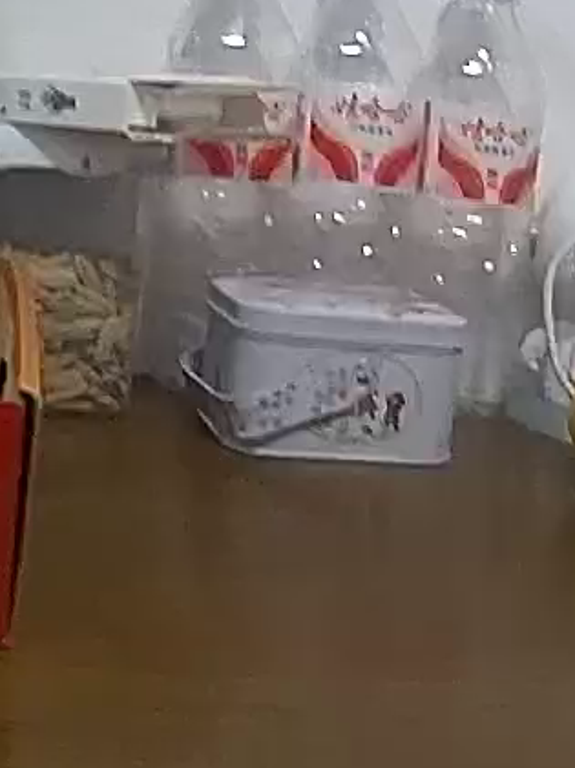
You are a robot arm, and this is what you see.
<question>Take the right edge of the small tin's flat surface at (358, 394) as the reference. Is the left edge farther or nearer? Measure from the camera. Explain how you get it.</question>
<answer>Normal (right, down, forward): (0.32, 0.21, -0.93)
Result: Nearer.</answer>
